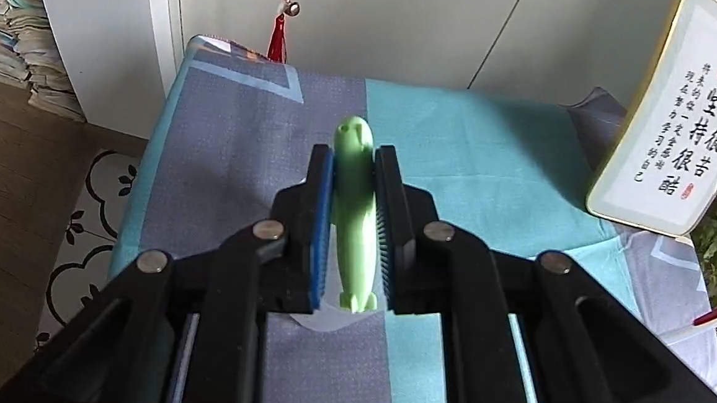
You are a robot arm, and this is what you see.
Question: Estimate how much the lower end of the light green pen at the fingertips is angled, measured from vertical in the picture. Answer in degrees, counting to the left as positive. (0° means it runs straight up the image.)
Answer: -2

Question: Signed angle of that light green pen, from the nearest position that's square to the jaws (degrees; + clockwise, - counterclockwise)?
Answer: -3

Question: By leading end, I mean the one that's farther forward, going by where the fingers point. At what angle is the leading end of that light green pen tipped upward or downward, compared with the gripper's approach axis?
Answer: 57° up

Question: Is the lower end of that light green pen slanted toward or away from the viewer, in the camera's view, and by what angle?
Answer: 6° away

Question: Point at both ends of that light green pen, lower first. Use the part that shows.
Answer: <359, 312> and <351, 116>

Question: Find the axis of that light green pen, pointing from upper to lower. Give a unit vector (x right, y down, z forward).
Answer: (0.04, 1.00, 0.06)

